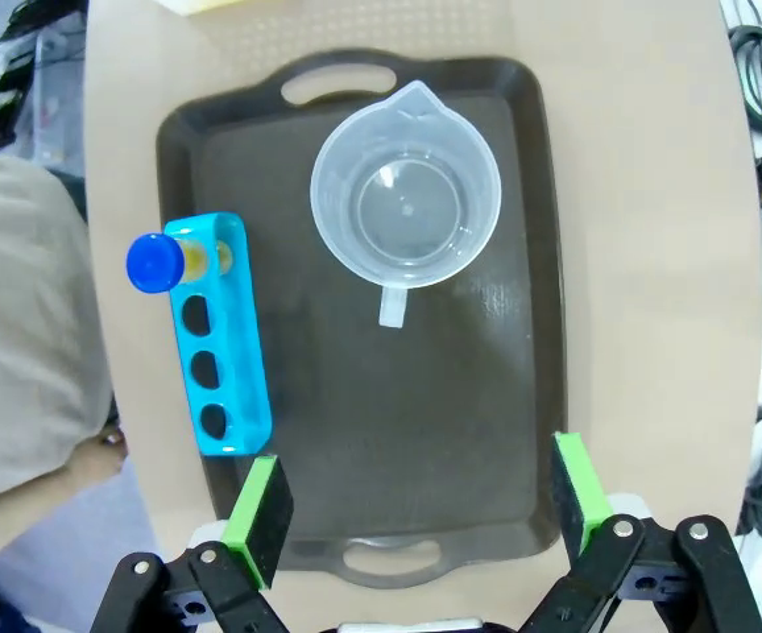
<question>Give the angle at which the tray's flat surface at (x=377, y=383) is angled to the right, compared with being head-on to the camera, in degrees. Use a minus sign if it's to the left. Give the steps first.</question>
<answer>Normal (right, down, forward): (-0.07, 0.15, -0.99)
Result: -5</answer>
